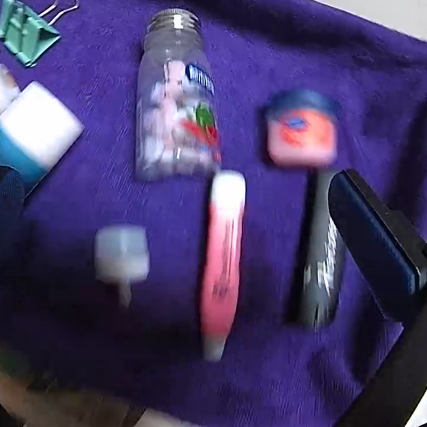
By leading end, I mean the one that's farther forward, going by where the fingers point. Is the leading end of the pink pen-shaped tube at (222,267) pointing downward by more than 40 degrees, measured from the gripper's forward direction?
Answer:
no
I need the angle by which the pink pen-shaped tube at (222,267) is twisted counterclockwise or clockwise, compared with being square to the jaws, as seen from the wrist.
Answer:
clockwise by 6 degrees
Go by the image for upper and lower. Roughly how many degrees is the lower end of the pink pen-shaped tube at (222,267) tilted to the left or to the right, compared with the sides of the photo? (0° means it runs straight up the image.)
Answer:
to the left by 4 degrees
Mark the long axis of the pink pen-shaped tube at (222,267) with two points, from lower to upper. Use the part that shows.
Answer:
(213,361) and (227,171)
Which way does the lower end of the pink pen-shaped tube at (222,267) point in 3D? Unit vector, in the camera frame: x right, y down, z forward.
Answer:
x=-0.05, y=1.00, z=-0.07
